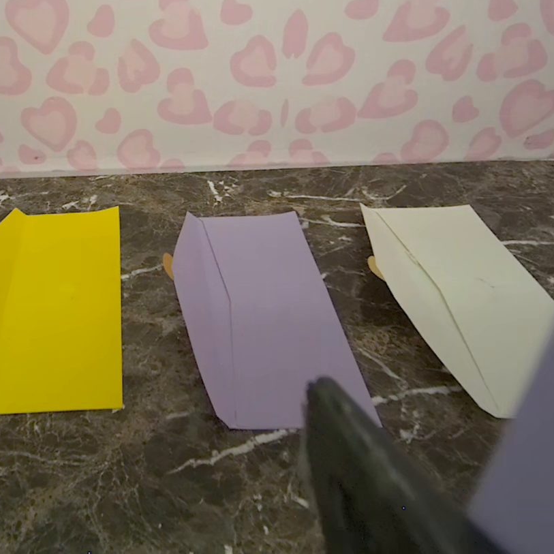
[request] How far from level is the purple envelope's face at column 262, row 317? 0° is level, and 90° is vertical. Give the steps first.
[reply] Normal (right, down, forward): (0.15, -0.68, -0.72)
Up: (0.15, -0.68, -0.72)
Result: 0°.
